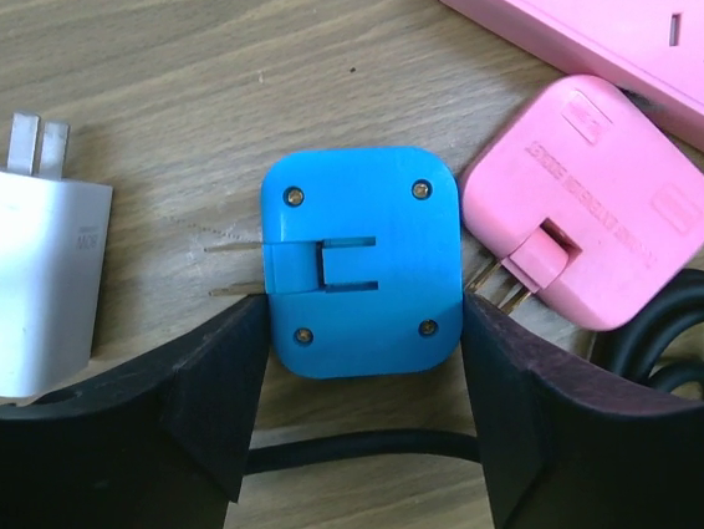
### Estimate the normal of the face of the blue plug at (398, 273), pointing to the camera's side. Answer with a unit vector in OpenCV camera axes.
x=-0.04, y=0.10, z=-0.99

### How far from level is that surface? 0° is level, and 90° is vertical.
2 deg

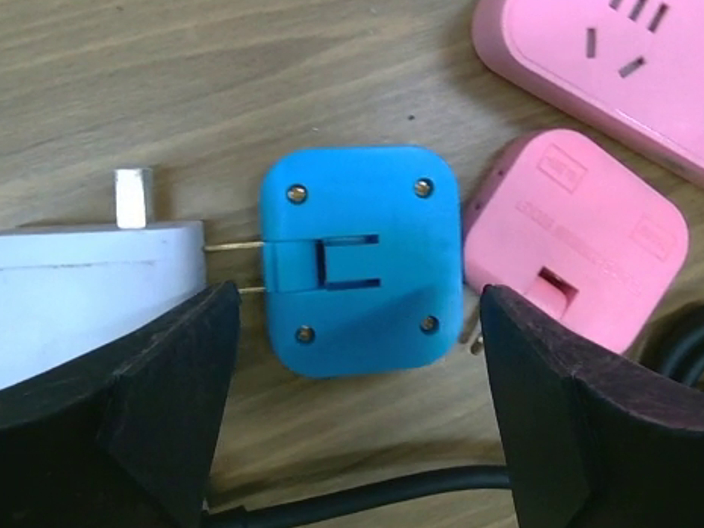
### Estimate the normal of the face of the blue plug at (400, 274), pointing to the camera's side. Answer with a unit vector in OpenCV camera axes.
x=0.10, y=0.13, z=-0.99

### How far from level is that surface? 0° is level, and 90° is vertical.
1 deg

